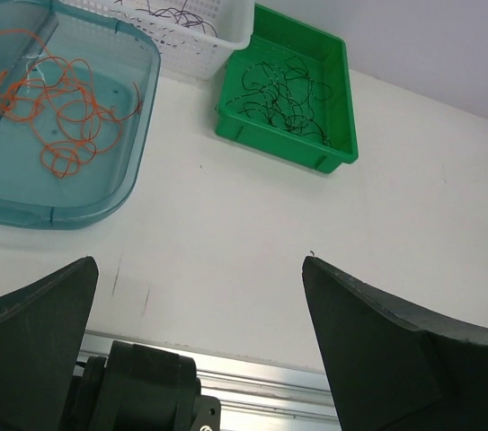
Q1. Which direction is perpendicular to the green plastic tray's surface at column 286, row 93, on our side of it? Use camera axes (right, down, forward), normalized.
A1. x=0.36, y=-0.51, z=-0.78

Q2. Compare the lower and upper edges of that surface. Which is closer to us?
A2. The lower edge

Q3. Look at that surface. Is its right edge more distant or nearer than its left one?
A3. More distant

